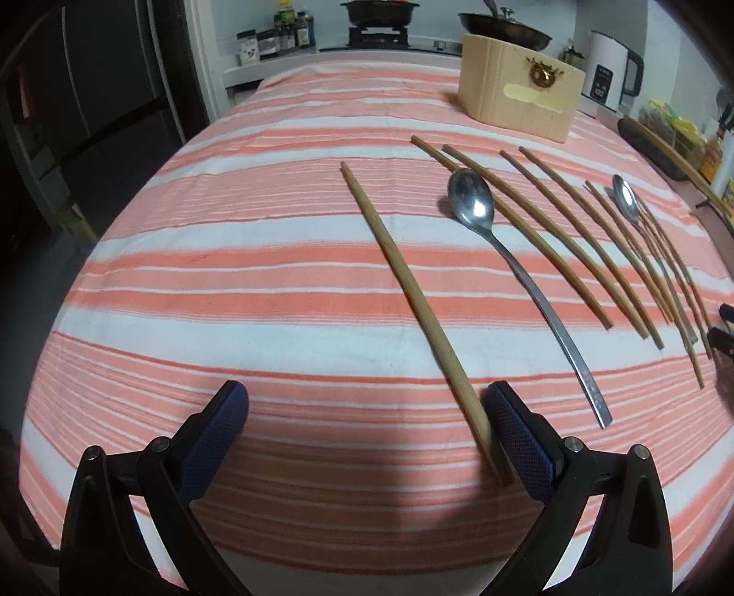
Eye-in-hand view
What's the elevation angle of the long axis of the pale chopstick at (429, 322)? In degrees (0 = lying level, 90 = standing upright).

1°

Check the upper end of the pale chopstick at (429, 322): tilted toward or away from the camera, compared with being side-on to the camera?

Away from the camera

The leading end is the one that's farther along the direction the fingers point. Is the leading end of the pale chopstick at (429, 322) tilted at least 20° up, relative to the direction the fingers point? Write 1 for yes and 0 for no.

1

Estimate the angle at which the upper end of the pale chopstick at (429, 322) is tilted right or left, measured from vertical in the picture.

Left by 27°

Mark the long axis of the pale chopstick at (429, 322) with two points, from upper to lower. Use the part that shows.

(339, 163) and (506, 486)

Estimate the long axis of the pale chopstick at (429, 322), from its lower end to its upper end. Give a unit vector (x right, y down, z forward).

(-0.32, -0.77, 0.56)

